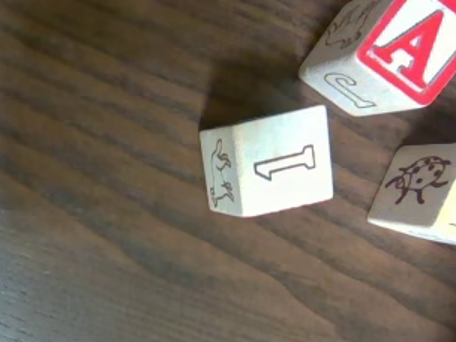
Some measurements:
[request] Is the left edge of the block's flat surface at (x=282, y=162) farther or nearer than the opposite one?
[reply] nearer
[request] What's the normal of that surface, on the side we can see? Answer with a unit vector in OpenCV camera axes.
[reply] x=0.37, y=0.04, z=-0.93
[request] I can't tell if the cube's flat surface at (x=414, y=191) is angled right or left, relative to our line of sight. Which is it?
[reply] left
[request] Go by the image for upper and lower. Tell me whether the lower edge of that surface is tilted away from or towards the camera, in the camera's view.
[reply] towards
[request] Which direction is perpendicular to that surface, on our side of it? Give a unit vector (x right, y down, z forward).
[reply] x=-0.87, y=-0.30, z=-0.40
